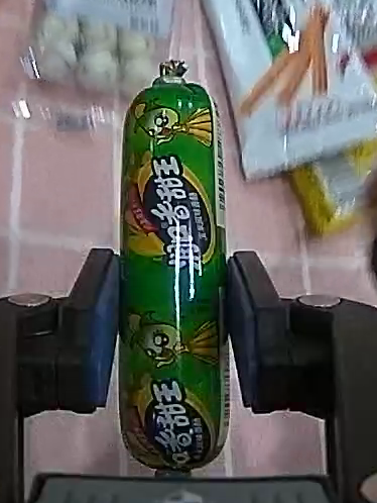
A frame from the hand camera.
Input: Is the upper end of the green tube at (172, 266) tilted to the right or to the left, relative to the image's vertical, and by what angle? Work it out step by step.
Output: Ends: upper (168, 62); lower (178, 470)
Result: 1° left
